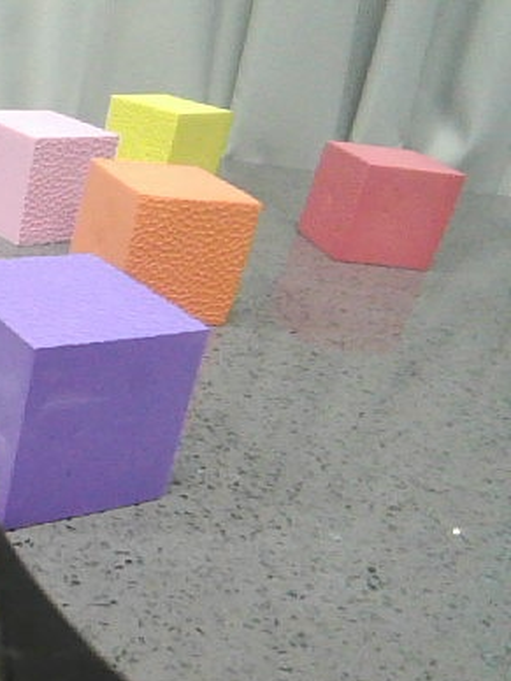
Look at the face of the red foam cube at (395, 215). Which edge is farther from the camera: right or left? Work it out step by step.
Normal (right, down, forward): [0.32, 0.43, -0.84]
Result: the right edge
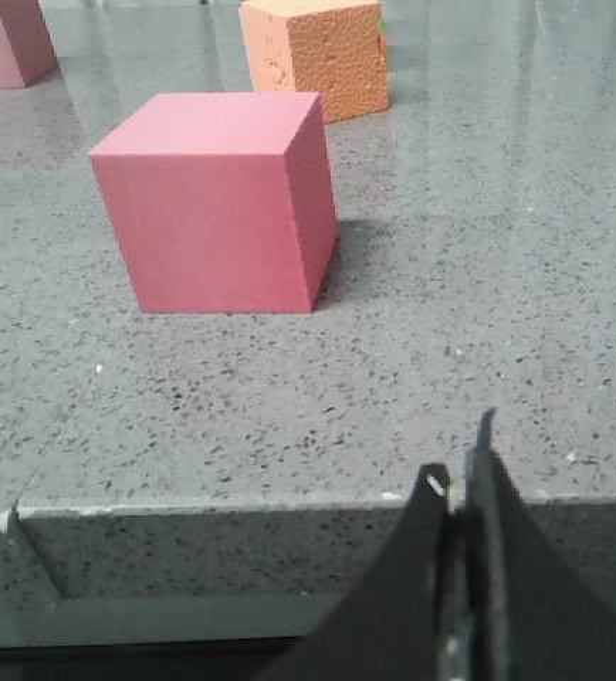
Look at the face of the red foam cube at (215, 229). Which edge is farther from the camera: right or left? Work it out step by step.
Normal (right, down, forward): [-0.20, 0.59, -0.78]
Result: the left edge
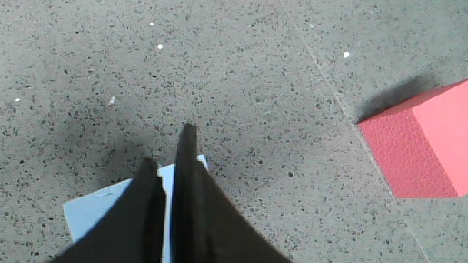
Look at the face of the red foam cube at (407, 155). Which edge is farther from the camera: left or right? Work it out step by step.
Normal (right, down, forward): [-0.86, 0.40, -0.32]
Result: the left edge
